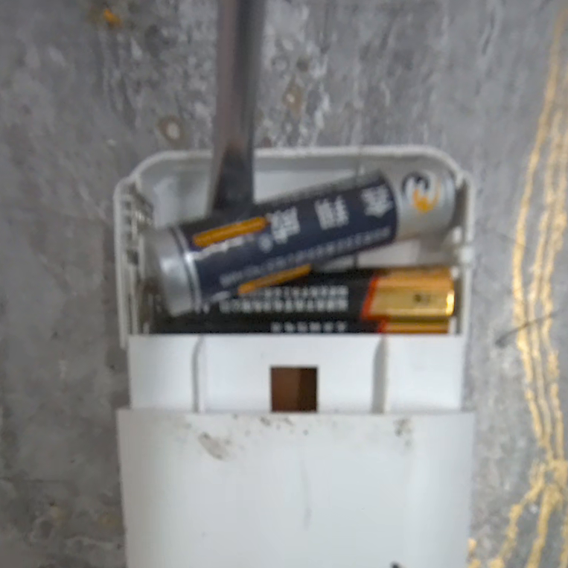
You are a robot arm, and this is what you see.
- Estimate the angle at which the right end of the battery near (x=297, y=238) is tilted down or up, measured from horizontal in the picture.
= 19° up
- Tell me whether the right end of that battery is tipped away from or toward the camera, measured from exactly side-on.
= away
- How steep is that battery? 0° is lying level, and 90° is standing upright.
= 14°
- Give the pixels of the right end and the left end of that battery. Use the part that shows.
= (x=454, y=183) and (x=151, y=290)
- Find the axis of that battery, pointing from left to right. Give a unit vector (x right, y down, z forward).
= x=0.92, y=-0.30, z=0.25
